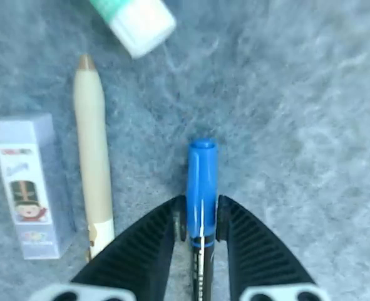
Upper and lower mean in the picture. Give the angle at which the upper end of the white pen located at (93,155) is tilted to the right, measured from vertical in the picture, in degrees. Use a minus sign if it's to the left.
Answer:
-5
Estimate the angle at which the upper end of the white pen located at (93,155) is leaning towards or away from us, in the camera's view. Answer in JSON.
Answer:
{"direction": "towards", "degrees": 15}
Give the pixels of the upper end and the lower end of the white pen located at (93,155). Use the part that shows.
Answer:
(84,54) and (103,255)
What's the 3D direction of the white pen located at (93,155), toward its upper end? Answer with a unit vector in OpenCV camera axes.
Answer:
x=-0.01, y=-0.97, z=-0.23
